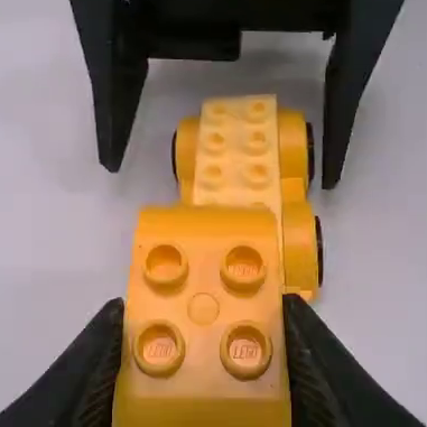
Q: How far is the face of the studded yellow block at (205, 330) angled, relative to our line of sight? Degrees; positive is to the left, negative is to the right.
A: 2
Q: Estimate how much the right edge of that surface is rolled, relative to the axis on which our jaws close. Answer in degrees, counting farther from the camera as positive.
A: -2
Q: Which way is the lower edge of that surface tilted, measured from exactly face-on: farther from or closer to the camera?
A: Closer.
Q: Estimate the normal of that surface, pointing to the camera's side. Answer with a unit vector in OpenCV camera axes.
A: (-0.02, -0.43, -0.90)
